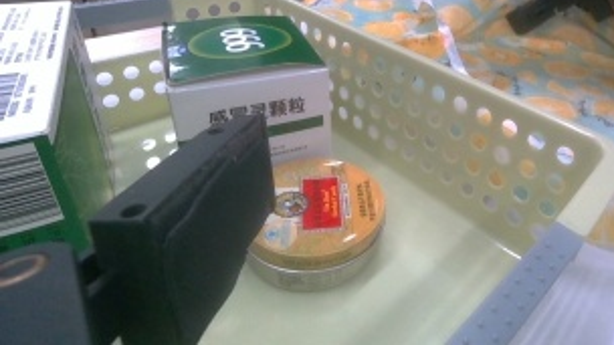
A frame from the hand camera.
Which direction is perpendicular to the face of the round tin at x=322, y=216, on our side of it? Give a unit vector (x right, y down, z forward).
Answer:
x=-0.04, y=-0.75, z=-0.66
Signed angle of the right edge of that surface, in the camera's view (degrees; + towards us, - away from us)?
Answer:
2
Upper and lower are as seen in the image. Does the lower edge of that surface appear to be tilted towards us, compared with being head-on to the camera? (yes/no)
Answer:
yes
